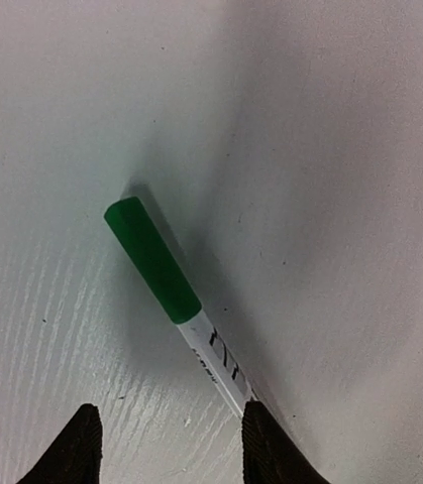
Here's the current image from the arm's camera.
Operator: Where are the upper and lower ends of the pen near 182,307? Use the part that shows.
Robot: 118,201 and 249,411
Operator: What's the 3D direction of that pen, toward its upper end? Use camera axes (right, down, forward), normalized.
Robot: [-0.48, -0.85, -0.22]
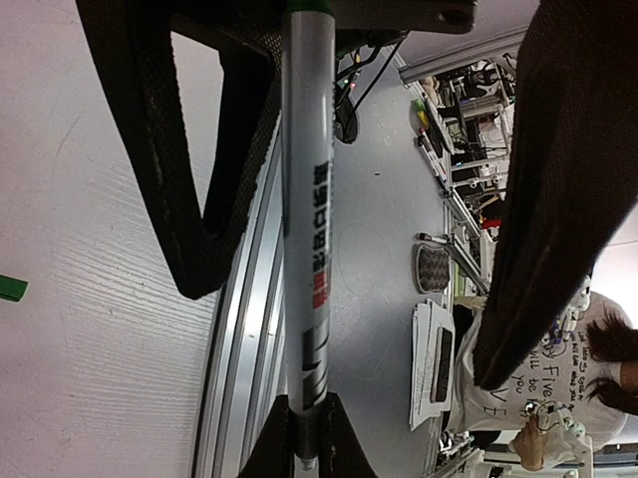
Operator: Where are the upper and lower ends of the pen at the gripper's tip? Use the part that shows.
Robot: 309,0 and 306,470
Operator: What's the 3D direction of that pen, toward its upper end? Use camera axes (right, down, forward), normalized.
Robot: [0.02, -0.95, -0.32]
